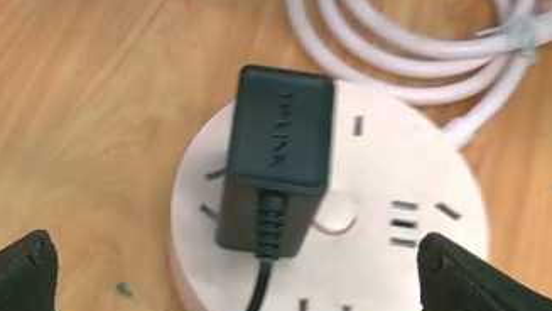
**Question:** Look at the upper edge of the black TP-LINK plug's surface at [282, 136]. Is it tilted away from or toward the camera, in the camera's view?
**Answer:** Away

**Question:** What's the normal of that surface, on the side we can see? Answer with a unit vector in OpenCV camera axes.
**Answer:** [0.10, -0.45, -0.89]

